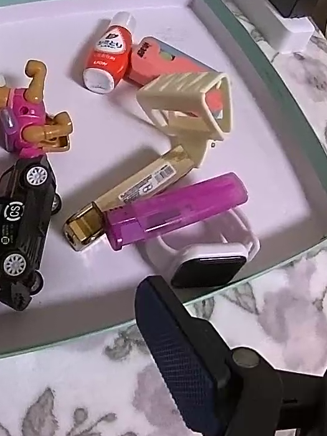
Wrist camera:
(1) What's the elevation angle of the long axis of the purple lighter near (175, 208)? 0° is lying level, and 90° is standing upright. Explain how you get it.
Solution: Ends: right (244, 183); left (105, 231)
Axis, left to right (right, down, forward): [0.84, -0.27, 0.47]
Up: [0.32, -0.36, -0.87]
Result: 2 degrees
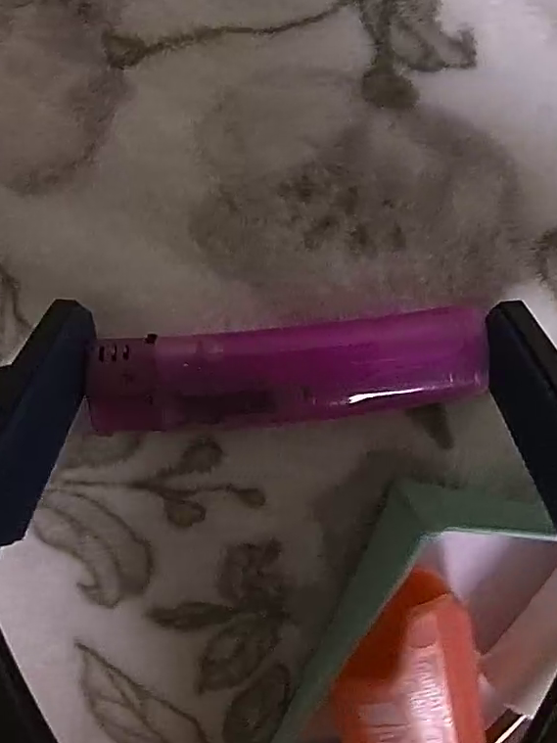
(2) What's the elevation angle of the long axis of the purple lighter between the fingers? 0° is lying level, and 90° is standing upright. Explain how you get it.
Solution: Ends: right (488, 345); left (86, 388)
Axis, left to right (right, down, forward): [0.99, -0.11, -0.01]
Up: [0.00, 0.12, -0.99]
Result: 0 degrees
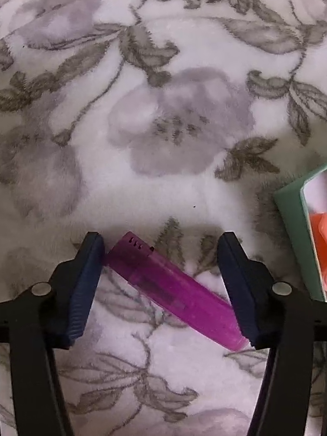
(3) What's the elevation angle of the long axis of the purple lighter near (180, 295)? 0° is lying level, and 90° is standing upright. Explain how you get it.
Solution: Ends: right (248, 341); left (115, 244)
Axis, left to right (right, down, forward): [0.79, 0.61, -0.09]
Up: [-0.02, 0.00, -1.00]
Result: 4 degrees
